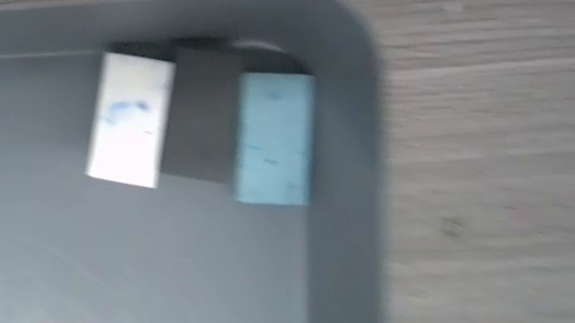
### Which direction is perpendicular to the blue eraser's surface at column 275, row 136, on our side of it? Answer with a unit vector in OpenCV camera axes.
[0.32, 0.09, -0.94]

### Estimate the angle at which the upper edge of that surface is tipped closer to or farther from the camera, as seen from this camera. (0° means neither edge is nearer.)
3 deg closer.

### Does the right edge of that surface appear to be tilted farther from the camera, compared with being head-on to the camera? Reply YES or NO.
YES

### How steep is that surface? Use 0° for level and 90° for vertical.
1 deg.

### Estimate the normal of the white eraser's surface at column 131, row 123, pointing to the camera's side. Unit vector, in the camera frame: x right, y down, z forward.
[0.34, 0.08, -0.94]

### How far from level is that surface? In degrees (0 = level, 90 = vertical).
1 deg.

